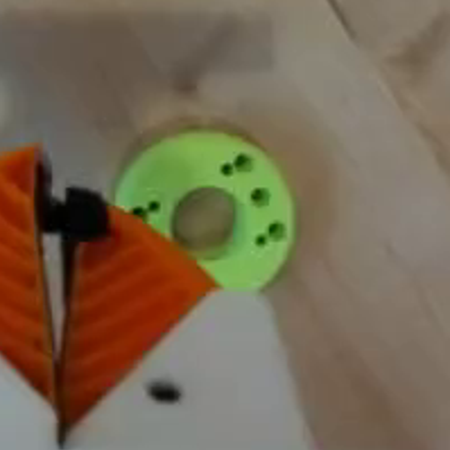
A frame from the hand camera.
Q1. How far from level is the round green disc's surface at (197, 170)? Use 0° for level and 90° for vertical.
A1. 0°

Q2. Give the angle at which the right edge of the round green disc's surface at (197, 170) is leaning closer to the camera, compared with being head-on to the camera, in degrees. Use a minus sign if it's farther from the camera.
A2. -14

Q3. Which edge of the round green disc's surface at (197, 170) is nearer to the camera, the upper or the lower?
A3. Upper

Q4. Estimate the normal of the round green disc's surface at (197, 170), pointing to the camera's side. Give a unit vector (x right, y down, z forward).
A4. (0.27, 0.23, -0.94)

